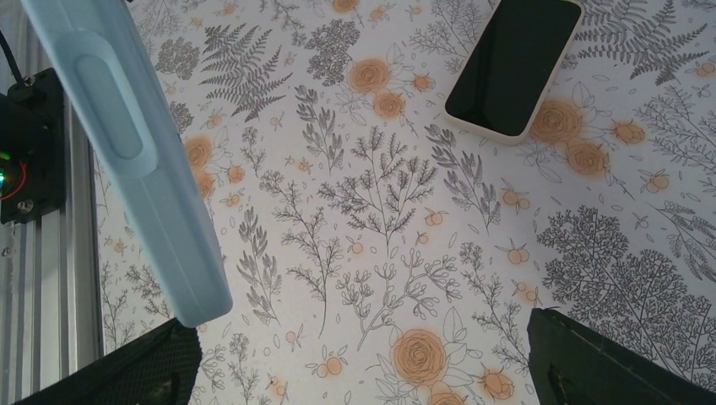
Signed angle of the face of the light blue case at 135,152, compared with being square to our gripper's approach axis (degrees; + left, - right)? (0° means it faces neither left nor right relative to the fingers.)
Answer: -26
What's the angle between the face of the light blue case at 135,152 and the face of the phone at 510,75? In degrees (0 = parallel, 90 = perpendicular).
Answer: 45 degrees
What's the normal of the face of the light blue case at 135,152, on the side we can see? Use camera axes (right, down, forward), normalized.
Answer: (0.39, 0.12, -0.91)
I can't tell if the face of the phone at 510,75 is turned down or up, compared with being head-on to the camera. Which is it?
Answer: Up
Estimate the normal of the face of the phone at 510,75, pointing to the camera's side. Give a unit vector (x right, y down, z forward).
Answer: (-0.23, -0.34, -0.91)
